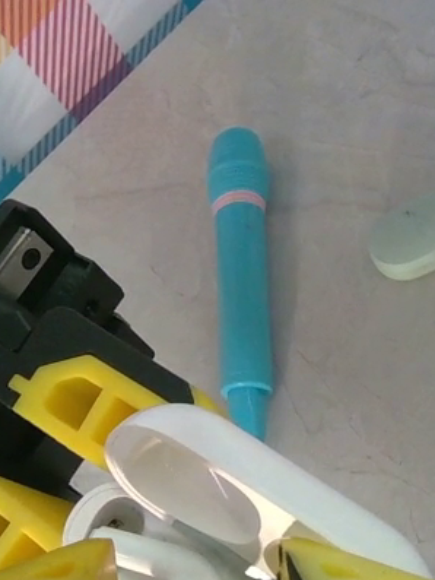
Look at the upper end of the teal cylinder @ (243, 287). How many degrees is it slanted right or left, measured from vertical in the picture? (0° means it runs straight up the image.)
Left by 2°.

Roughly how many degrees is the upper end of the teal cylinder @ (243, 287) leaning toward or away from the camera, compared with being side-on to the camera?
Away from the camera by 31°.

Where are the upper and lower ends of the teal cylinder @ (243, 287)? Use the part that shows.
(238, 127) and (247, 439)

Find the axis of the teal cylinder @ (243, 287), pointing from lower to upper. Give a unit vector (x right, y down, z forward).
[-0.01, -0.88, 0.48]

